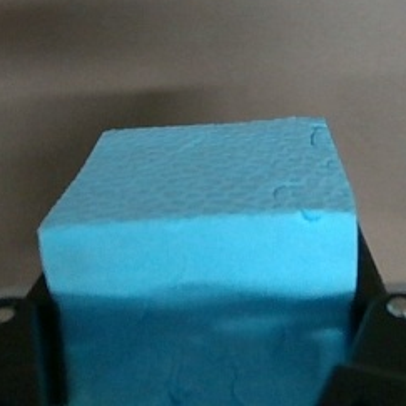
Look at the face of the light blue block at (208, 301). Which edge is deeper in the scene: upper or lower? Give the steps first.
Normal (right, down, forward): [-0.09, 0.39, -0.92]
Result: The lower edge.

